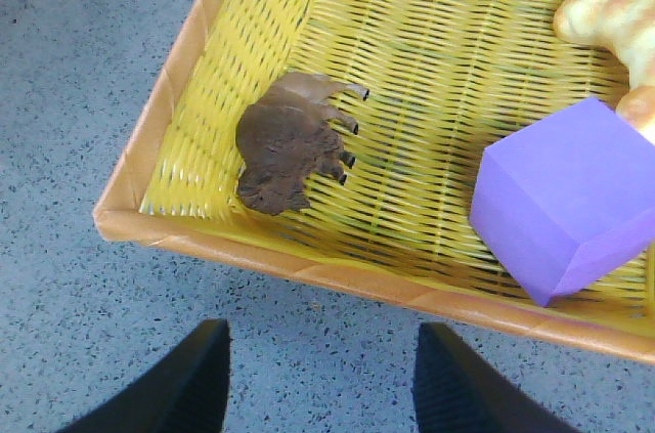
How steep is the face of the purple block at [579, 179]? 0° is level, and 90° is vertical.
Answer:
13°
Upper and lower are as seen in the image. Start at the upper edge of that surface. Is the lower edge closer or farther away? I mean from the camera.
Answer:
closer
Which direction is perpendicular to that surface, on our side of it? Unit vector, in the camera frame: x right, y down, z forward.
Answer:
x=-0.11, y=-0.56, z=-0.82
